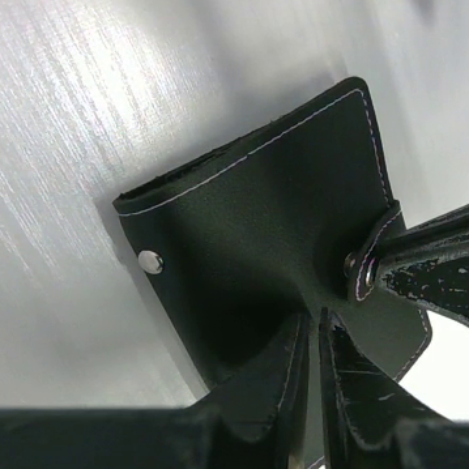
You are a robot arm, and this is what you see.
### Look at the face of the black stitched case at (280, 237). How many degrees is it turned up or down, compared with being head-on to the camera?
Down by 13°.

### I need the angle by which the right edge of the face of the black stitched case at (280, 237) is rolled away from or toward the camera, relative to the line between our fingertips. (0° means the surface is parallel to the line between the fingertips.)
Away from the camera by 41°.

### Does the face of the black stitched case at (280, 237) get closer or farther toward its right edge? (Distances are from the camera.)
Farther.

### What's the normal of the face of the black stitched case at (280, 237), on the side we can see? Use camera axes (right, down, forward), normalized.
x=0.52, y=0.17, z=-0.83

